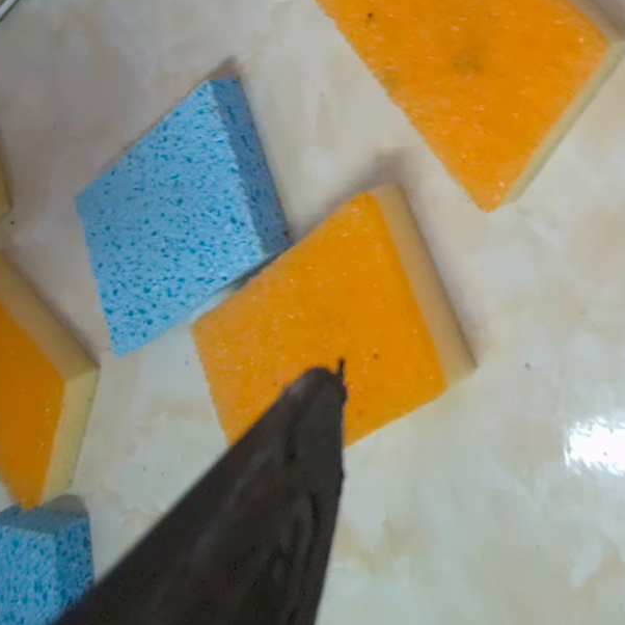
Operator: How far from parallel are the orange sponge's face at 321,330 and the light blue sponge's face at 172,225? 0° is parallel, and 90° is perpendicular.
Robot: 0 degrees
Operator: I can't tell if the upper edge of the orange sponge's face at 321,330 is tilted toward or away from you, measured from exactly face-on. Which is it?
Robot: toward
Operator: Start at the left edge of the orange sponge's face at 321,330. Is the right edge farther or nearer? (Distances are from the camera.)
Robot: nearer
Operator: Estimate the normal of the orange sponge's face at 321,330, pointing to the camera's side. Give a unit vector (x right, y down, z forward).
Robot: (-0.75, 0.27, -0.61)
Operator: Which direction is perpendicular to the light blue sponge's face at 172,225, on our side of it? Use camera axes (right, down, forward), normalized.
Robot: (-0.74, 0.27, -0.61)
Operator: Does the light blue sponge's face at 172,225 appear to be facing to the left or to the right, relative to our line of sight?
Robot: left
